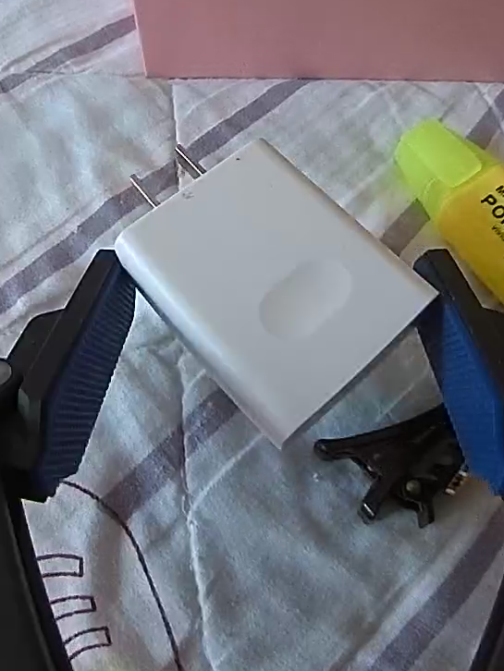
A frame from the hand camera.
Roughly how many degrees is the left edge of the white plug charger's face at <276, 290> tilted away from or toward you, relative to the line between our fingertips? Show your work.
Normal (right, down, forward): x=-0.01, y=-0.23, z=-0.97
Line between the fingertips: x=1.00, y=0.01, z=-0.01
Result: 0°.
